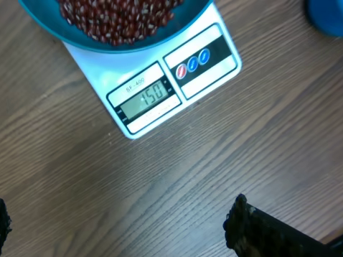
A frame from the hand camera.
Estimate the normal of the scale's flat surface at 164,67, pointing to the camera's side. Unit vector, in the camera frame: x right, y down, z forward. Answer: x=0.27, y=0.24, z=-0.93
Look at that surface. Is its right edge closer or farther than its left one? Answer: Farther
